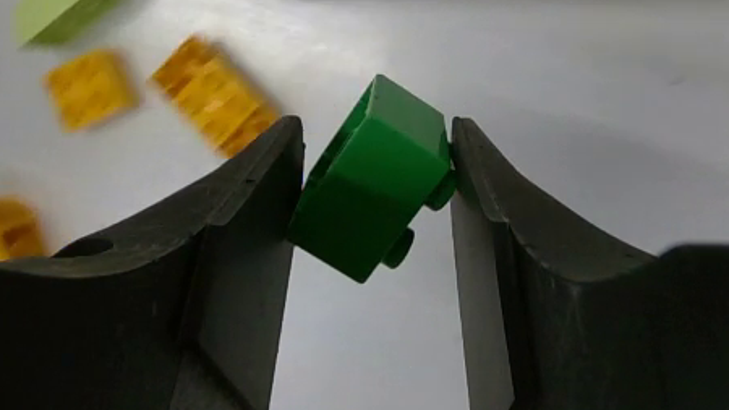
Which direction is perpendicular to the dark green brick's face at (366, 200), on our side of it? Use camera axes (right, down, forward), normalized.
x=-0.05, y=0.52, z=-0.85
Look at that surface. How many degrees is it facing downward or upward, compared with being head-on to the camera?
31 deg down
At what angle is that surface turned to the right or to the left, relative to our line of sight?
3 deg left
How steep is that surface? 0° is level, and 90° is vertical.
20 deg
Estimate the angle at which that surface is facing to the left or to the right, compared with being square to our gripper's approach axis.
1 deg right
